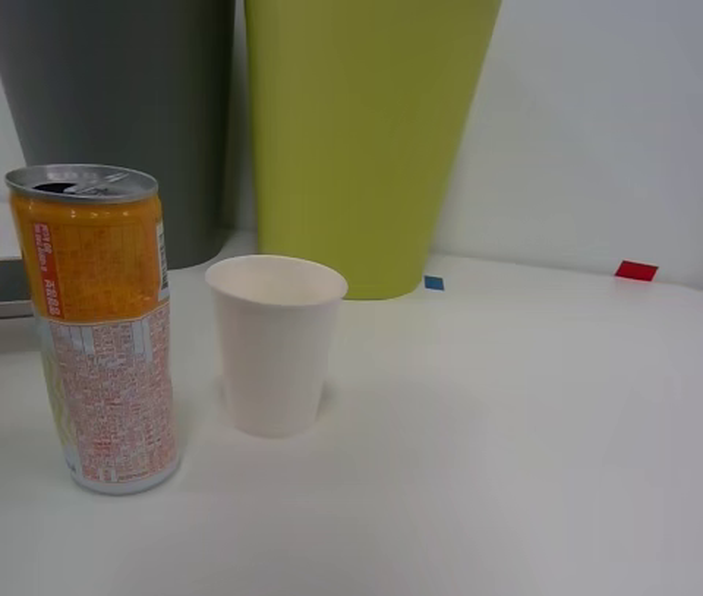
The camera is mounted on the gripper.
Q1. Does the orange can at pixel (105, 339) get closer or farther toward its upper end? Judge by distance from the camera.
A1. Closer

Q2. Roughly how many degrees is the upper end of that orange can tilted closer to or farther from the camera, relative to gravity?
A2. 0°

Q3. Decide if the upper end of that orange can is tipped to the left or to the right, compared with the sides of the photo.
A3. Left

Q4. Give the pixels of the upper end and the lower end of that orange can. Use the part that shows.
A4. (80, 165) and (128, 493)

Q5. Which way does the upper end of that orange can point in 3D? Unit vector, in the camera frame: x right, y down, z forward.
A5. x=0.12, y=-0.93, z=-0.35

